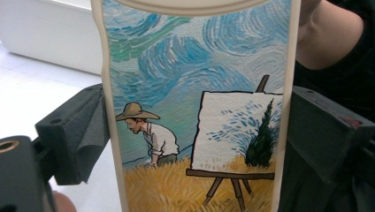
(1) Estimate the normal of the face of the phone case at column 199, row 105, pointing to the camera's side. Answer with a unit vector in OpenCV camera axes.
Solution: x=0.05, y=0.24, z=-0.97
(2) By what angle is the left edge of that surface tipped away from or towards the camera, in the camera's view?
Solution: 6 deg towards the camera
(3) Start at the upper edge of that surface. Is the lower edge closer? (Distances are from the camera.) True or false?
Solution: false
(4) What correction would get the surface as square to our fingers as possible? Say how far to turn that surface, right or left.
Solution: turn it 3 deg left
